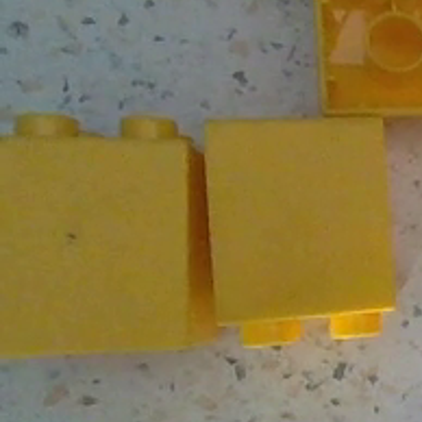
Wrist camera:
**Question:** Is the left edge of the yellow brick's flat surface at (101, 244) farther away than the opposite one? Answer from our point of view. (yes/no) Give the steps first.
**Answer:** Normal (right, down, forward): [-0.19, -0.10, -0.98]
Result: Yes

